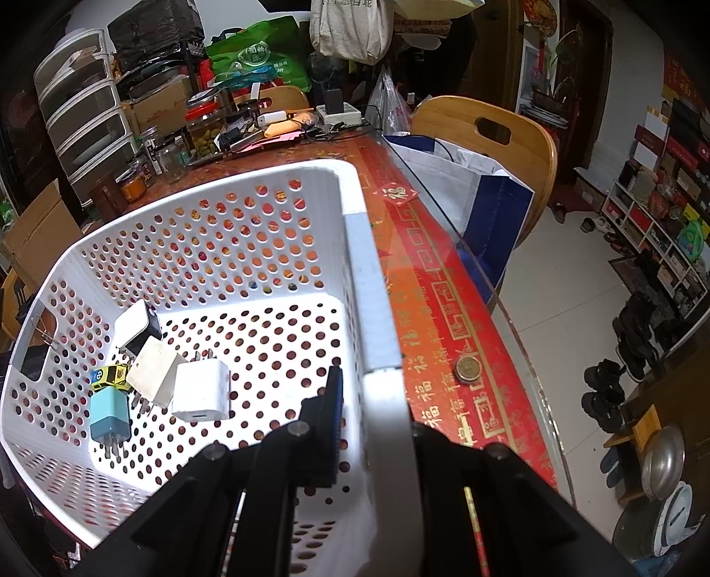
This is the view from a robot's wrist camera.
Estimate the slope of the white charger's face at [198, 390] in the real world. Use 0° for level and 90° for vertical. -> 1°.
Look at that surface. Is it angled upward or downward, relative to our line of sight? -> Up.
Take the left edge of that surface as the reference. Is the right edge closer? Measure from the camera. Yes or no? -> Yes.
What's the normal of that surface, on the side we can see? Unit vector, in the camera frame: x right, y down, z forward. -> (-0.09, -0.64, -0.76)
